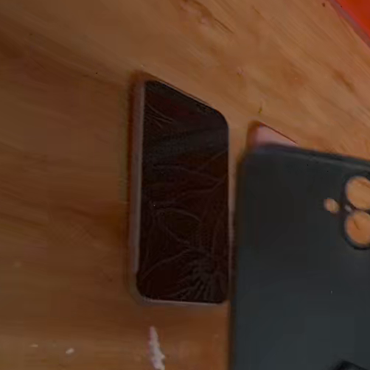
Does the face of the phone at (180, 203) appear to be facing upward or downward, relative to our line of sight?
upward
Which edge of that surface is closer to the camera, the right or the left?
the left edge
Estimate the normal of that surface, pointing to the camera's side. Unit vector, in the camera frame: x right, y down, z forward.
(0.69, -0.22, -0.69)
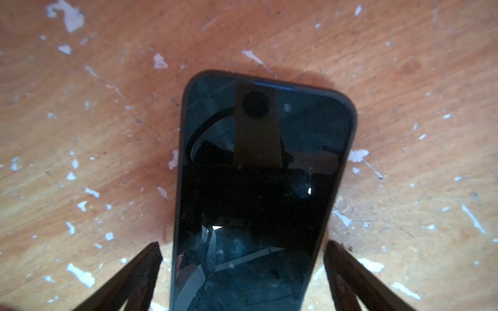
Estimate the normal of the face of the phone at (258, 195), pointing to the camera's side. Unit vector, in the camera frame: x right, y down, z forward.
(-0.05, 0.26, -0.96)
